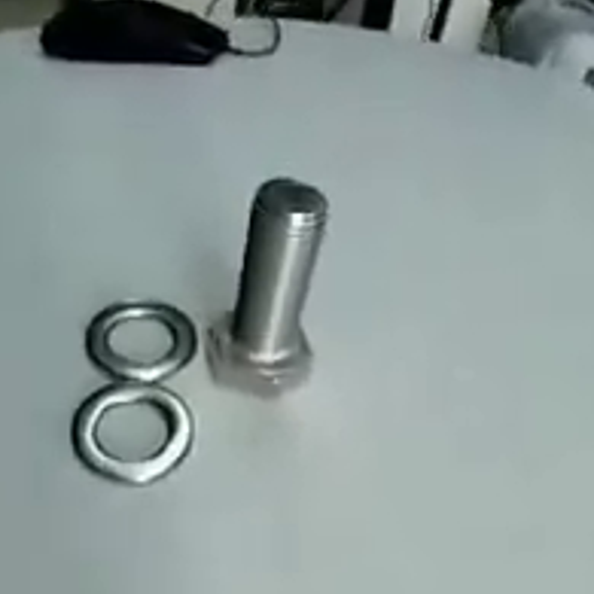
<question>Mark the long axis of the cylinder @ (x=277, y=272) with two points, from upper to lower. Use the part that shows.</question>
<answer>(x=292, y=179) and (x=260, y=365)</answer>
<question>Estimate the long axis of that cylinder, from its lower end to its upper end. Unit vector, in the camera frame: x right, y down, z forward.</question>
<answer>[0.17, -0.74, -0.64]</answer>
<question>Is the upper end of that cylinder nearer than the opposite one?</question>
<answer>yes</answer>
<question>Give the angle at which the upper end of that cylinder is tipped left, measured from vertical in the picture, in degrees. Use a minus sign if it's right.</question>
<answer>-10</answer>
